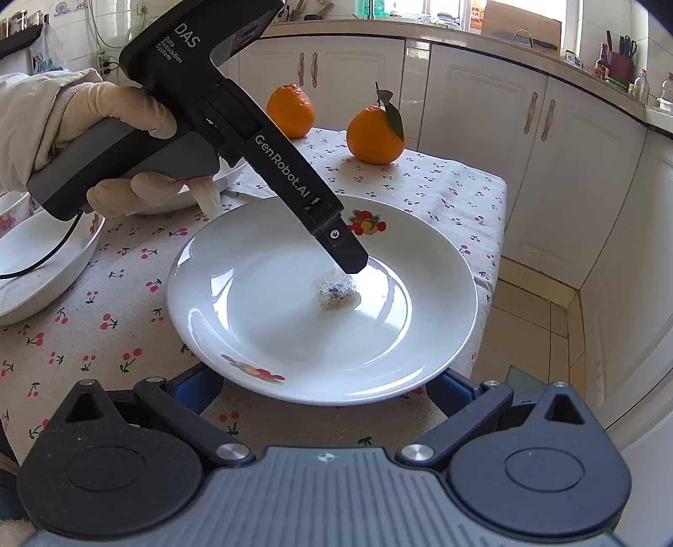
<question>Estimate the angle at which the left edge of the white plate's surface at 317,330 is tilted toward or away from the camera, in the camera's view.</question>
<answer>2° toward.</answer>
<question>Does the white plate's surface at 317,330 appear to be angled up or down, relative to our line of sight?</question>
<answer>Up.</answer>
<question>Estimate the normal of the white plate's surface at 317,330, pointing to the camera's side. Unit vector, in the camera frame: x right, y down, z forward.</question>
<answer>(0.07, -0.76, -0.65)</answer>
